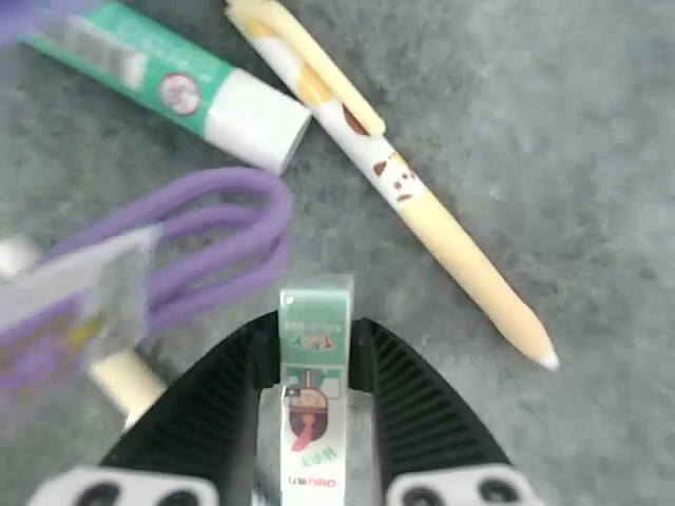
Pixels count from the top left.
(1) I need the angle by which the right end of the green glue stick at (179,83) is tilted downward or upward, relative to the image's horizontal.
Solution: 28 degrees downward
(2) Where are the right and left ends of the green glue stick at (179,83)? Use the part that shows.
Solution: (298,147) and (33,5)
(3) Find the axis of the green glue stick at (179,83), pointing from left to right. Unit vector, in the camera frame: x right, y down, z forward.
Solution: x=0.88, y=0.45, z=0.13
